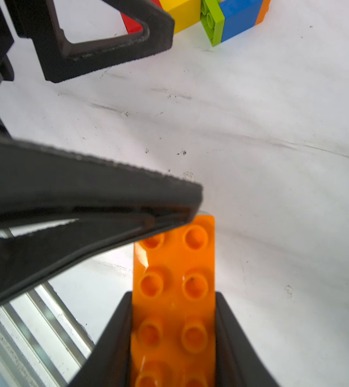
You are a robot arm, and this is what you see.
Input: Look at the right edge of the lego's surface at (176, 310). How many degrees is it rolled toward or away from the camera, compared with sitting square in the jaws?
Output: 0 degrees
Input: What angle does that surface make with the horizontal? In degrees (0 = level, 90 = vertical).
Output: 7 degrees
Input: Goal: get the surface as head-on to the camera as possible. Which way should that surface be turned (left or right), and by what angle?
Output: turn it 1 degree left
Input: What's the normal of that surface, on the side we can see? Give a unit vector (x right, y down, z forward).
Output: x=0.01, y=-0.15, z=-0.99
